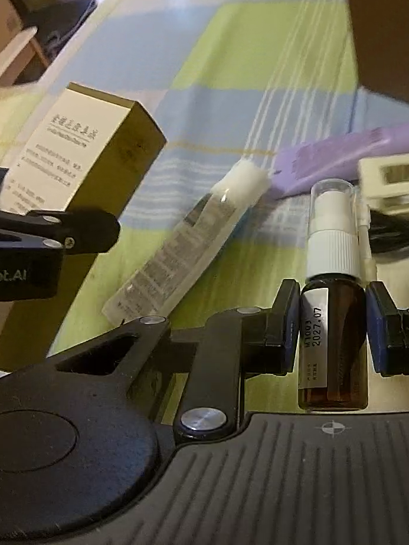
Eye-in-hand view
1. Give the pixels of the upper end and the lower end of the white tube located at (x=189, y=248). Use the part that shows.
(x=262, y=168) and (x=118, y=329)
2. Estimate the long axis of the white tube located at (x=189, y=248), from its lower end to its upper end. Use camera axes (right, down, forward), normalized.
x=0.66, y=-0.74, z=-0.11
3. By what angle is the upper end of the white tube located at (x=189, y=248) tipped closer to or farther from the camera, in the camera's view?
closer to the camera by 5 degrees
